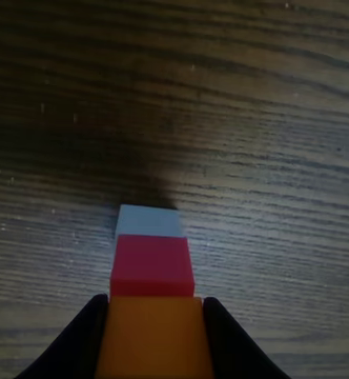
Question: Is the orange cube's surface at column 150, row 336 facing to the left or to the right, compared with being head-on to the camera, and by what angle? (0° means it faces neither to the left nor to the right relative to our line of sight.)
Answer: 0°

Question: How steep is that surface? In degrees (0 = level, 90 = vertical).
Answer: 80°

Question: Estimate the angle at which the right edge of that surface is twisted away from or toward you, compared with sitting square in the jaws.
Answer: 1° away

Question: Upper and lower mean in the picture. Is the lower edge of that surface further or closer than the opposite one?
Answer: closer

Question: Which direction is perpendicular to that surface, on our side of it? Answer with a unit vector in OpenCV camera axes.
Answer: [0.04, -0.85, -0.52]

